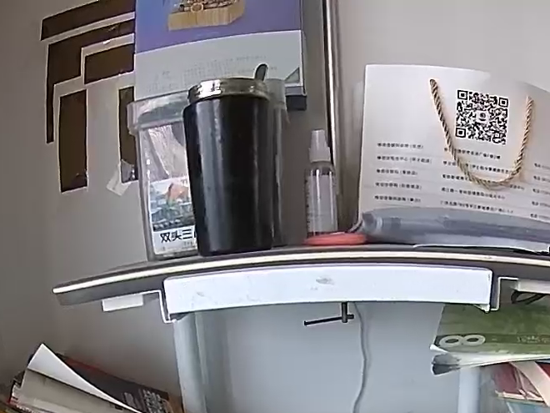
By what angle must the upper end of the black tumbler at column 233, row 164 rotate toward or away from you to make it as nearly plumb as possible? Turn it away from me by 1 degree
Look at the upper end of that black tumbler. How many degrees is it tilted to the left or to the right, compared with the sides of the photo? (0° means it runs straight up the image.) To the left by 1 degree
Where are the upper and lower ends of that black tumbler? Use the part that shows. column 232, row 78 and column 235, row 253
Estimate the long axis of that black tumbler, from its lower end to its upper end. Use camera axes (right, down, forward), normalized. (-0.03, -1.00, 0.03)
